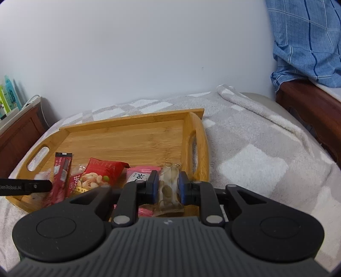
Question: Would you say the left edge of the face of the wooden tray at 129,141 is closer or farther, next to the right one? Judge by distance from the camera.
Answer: farther

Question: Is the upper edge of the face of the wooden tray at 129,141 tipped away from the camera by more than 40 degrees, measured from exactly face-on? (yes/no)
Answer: yes

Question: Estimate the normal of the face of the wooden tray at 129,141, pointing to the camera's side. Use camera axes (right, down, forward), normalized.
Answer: [-0.16, -0.79, -0.59]

